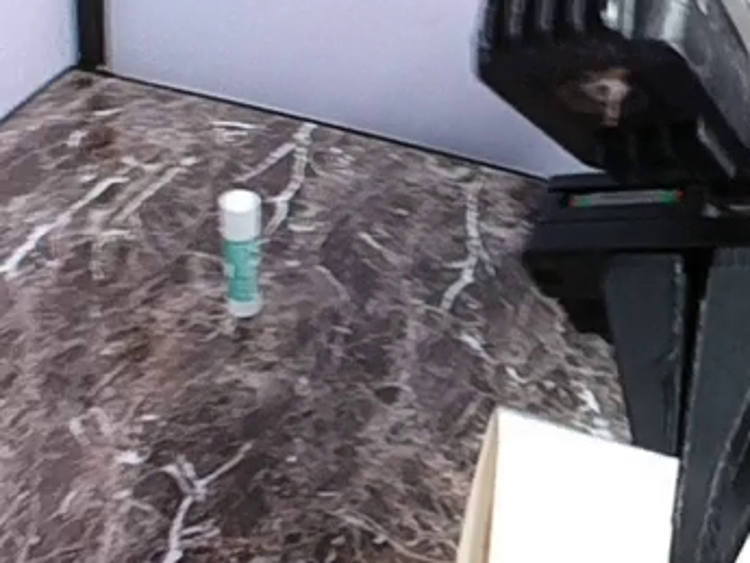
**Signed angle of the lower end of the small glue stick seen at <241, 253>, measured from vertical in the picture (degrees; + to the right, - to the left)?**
2

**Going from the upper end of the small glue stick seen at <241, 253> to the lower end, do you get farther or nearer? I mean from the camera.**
Farther

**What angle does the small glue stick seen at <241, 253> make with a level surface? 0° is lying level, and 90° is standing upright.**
88 degrees

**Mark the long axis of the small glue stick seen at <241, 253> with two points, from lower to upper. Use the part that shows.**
<244, 316> and <240, 189>

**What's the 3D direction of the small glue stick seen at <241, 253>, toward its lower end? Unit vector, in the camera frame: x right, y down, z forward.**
(-0.07, 0.76, 0.64)

